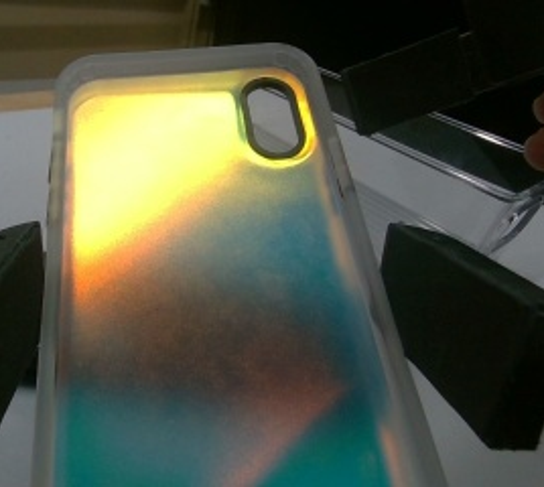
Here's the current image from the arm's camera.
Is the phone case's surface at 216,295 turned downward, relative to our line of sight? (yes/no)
No
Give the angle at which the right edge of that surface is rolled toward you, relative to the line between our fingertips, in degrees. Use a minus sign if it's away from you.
3
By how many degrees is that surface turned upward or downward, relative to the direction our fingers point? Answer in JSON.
{"direction": "up", "degrees": 43}
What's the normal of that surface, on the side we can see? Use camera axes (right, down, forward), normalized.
x=0.17, y=-0.44, z=-0.88
